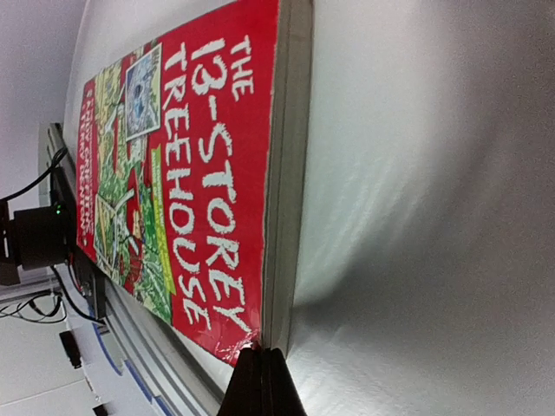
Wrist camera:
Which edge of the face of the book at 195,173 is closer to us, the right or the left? Right.
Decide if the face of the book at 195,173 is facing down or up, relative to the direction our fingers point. Up.
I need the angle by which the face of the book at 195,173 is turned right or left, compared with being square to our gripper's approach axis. 41 degrees left.
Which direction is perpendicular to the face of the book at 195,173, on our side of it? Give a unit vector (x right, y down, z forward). (-0.61, 0.09, -0.78)
